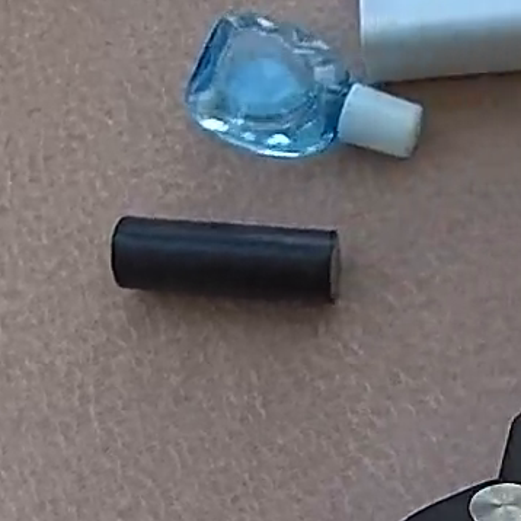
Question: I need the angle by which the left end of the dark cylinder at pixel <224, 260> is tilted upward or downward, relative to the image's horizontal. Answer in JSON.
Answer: {"direction": "up", "degrees": 4}

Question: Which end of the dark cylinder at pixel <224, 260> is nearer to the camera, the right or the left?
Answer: Right.

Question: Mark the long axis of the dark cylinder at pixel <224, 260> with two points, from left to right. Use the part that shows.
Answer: <110, 250> and <338, 268>

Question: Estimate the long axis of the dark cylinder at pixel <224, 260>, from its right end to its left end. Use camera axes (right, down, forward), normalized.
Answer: [-0.97, -0.05, 0.23]

